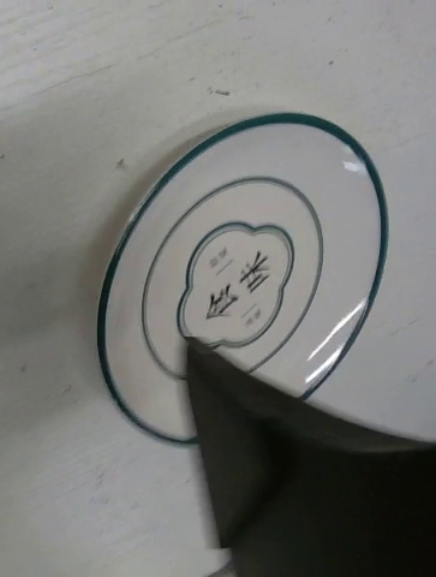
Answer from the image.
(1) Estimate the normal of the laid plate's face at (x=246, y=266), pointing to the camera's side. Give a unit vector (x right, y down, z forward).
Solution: x=0.52, y=0.41, z=-0.75
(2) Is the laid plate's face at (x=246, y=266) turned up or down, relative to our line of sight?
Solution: Down.
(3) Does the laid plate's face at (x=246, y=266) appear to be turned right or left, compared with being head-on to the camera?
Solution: Right.
